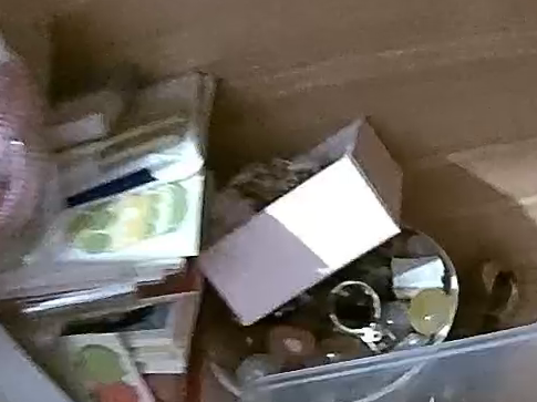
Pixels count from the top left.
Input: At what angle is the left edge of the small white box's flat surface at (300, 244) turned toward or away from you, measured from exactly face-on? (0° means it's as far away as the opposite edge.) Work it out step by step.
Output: Normal (right, down, forward): [-0.18, 0.35, -0.92]
Result: Away by 8°.
